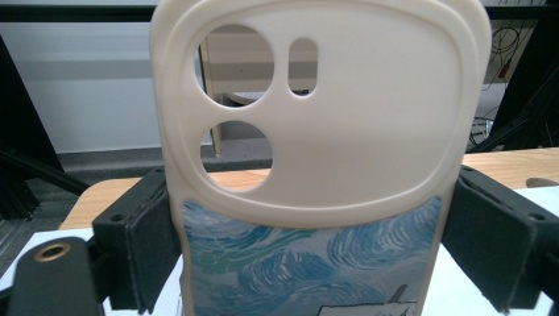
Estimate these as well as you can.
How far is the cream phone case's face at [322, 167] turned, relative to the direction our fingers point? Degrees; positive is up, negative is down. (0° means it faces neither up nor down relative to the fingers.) 1
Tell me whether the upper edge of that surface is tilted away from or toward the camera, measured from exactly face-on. Toward
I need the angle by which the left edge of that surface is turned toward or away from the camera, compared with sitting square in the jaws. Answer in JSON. {"direction": "toward", "degrees": 2}
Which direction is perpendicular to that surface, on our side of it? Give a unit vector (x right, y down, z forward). (0.04, 0.29, -0.96)
